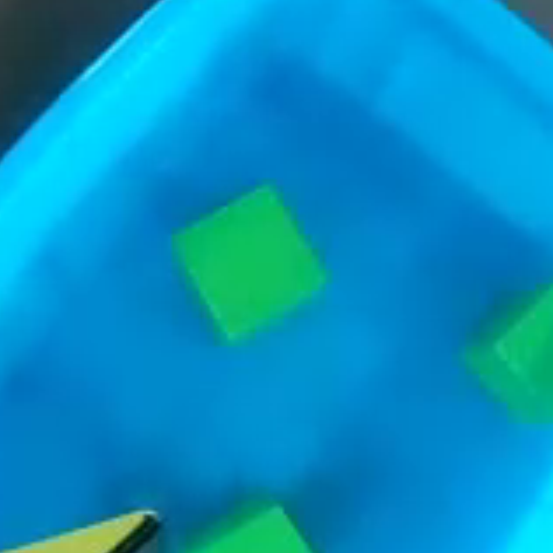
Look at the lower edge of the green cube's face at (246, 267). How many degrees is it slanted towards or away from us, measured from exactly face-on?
8° towards
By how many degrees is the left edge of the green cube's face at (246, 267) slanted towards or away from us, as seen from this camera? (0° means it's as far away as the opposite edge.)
4° towards
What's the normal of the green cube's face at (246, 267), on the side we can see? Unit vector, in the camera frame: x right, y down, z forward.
[0.10, -0.13, -0.99]
